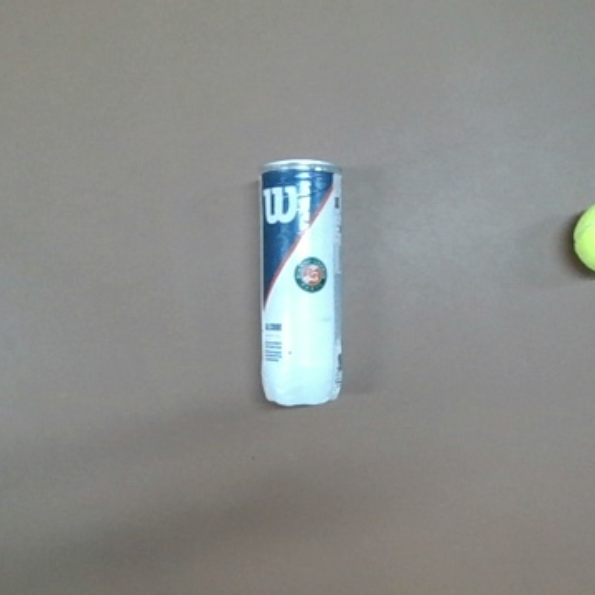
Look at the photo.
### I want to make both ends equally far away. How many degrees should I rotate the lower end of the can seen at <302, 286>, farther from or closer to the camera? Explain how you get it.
Ends: lower <298, 405>; upper <306, 159>
Axis, upper to lower (right, down, forward): (-0.04, 1.00, -0.01)
Result: Turn it 1° farther from the camera

